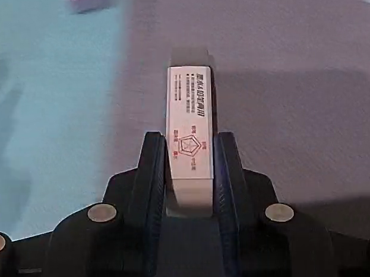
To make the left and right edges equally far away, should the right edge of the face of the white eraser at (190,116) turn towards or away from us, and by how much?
turn it towards us by 3 degrees
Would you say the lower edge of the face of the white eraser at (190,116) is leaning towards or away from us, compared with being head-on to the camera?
towards us
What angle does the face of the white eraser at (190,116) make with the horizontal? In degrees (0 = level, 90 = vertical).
10 degrees
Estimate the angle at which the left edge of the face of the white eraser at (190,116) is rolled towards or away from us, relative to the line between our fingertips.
towards us by 2 degrees
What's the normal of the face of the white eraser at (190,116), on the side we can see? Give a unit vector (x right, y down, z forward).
[0.03, -0.50, -0.86]
